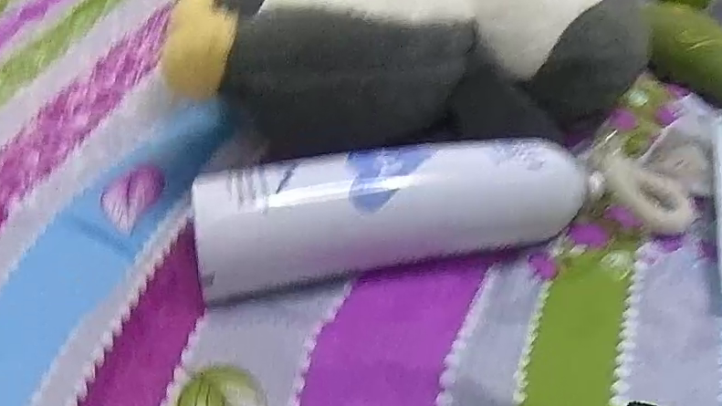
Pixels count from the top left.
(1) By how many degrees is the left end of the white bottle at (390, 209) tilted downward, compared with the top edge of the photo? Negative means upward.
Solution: 10
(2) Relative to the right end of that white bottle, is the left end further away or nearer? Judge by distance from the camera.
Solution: nearer
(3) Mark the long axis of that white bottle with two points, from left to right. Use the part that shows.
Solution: (196, 252) and (589, 180)
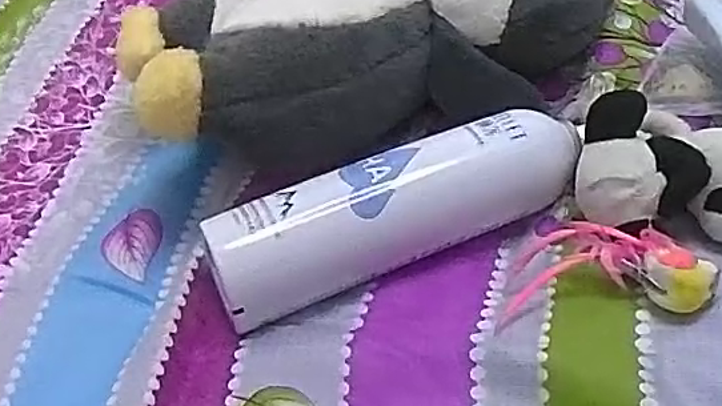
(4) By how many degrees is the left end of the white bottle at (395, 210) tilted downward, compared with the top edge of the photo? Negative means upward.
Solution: 22
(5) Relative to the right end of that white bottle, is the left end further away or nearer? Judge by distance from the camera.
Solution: nearer
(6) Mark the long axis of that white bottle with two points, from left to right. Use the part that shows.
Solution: (217, 287) and (578, 139)
